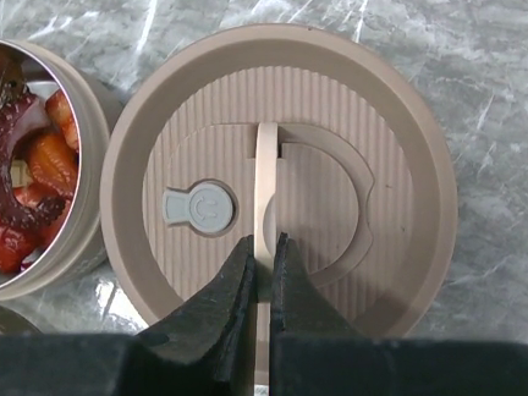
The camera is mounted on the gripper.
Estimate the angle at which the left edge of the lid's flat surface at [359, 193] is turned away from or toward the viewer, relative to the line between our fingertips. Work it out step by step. Normal (right, down, forward): x=-0.19, y=0.10, z=-0.98
Line between the fingertips: x=1.00, y=0.00, z=-0.05
Result: away by 8 deg
